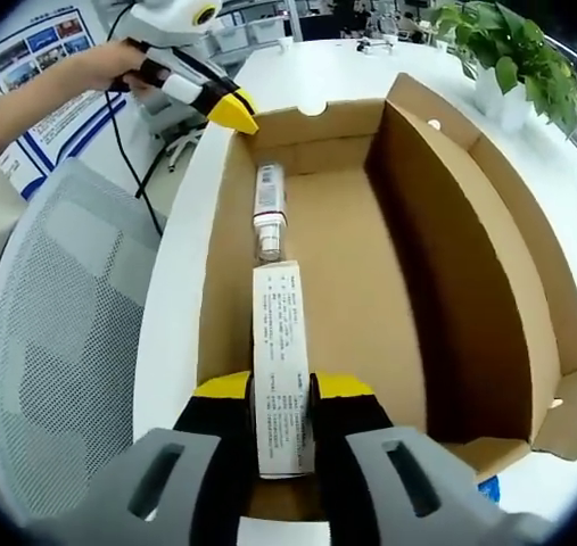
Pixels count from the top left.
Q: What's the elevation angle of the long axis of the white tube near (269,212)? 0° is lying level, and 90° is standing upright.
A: 5 deg
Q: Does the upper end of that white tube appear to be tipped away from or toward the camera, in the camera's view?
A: Away from the camera
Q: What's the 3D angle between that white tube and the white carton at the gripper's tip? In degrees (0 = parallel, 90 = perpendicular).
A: 7 deg
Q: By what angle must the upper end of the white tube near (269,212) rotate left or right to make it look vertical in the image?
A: Turn it 1 deg right
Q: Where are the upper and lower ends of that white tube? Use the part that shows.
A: (268,163) and (270,261)
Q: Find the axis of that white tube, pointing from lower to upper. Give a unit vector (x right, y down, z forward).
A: (-0.05, -0.92, 0.40)
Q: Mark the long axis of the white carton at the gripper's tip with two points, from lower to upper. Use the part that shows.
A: (286,477) and (276,262)
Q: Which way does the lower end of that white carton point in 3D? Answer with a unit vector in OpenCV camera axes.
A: (0.06, 0.86, -0.50)
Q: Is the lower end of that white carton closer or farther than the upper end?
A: Closer
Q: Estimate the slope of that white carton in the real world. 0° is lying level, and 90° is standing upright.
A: 1 deg
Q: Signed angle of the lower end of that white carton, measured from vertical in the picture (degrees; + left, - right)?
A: -3
